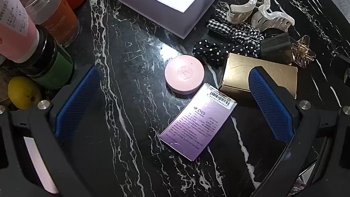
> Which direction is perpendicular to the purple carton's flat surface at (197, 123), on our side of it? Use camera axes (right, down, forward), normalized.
x=-0.01, y=-0.22, z=-0.98
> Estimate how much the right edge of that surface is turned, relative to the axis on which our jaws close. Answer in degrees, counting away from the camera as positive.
-2
